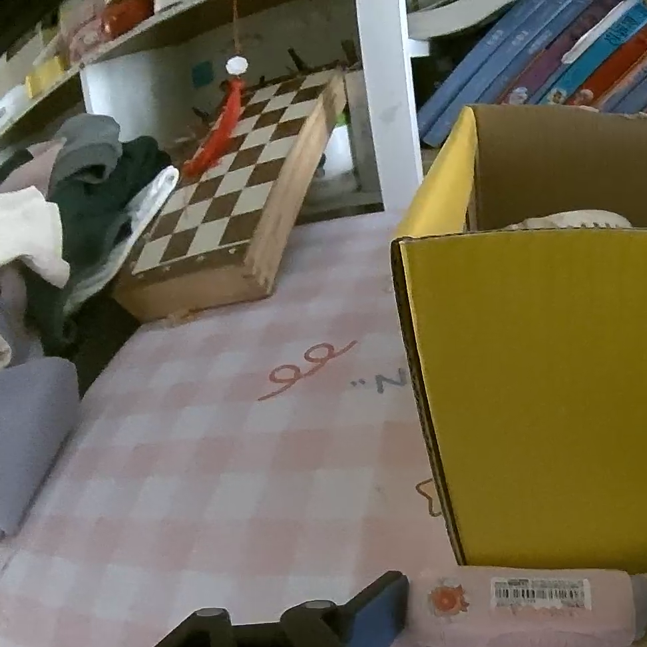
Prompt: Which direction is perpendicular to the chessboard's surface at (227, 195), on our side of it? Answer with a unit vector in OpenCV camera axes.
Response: (-0.38, -0.54, -0.75)

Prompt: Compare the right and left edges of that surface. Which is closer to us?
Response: the right edge

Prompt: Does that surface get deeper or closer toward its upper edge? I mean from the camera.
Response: deeper

